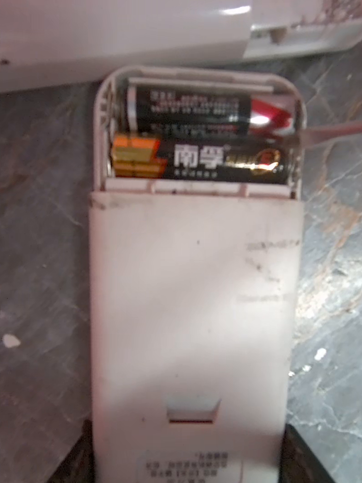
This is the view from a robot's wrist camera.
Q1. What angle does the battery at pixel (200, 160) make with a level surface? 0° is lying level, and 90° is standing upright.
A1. 1°.

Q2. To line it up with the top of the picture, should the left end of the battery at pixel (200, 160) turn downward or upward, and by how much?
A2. Turn it 4° down.

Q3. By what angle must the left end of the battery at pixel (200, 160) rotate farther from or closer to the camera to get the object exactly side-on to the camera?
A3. Turn it 4° farther from the camera.

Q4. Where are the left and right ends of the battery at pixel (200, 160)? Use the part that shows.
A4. (110, 153) and (291, 166)

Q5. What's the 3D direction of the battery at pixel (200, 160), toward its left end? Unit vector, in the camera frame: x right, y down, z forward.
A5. x=-1.00, y=-0.05, z=-0.02

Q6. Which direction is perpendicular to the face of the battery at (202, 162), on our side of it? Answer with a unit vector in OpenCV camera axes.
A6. x=0.03, y=-0.01, z=-1.00

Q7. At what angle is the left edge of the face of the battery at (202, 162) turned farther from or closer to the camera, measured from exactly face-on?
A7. 5° closer.

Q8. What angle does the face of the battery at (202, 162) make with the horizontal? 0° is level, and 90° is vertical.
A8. 4°.

